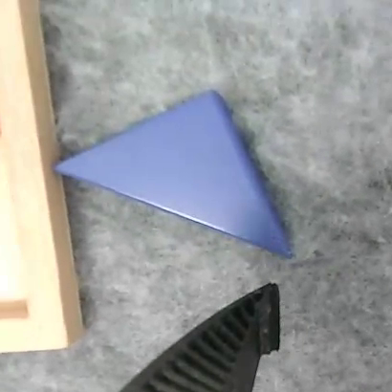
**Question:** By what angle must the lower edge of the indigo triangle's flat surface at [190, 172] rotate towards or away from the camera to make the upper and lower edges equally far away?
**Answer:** turn it 4° towards the camera

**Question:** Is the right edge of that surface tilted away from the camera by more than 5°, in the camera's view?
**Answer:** no

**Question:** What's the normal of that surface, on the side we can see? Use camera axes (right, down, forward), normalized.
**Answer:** (-0.22, 0.12, -0.97)

